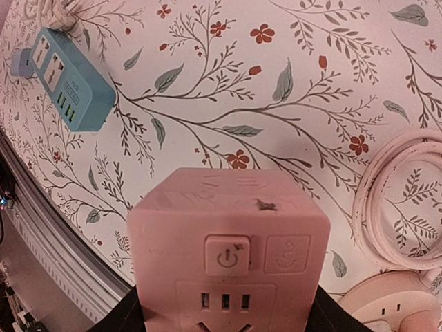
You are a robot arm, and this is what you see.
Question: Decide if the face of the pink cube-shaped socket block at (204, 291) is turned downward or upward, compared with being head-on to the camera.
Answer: down

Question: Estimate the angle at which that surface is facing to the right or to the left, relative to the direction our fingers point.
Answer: left by 2 degrees

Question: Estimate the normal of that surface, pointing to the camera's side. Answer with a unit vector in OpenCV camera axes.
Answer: x=-0.05, y=0.16, z=-0.99

